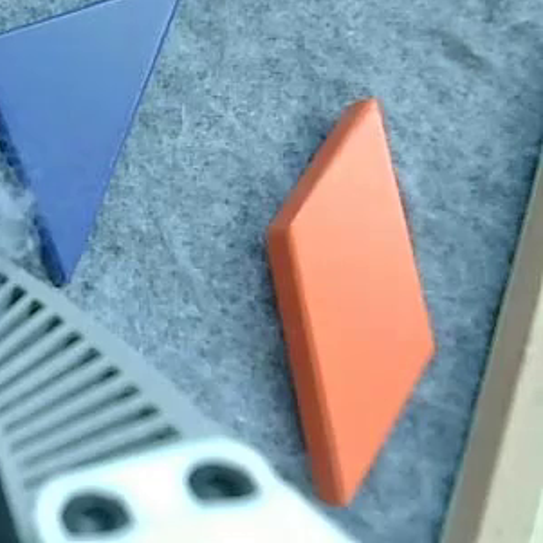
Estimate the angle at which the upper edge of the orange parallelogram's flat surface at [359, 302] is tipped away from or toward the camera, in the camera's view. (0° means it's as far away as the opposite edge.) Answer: Away by 2°
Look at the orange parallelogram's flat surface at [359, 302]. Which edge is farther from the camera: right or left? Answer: Right
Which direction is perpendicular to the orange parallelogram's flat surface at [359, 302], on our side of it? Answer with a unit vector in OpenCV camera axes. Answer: (0.50, -0.05, -0.87)
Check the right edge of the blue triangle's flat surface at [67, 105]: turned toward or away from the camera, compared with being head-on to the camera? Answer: Away
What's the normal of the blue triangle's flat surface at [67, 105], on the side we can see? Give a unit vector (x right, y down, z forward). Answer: (0.48, -0.04, -0.88)
